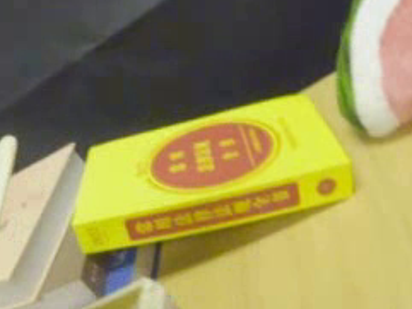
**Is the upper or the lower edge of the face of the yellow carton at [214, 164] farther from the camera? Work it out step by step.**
Normal (right, down, forward): [-0.23, -0.82, -0.53]
Result: Upper.

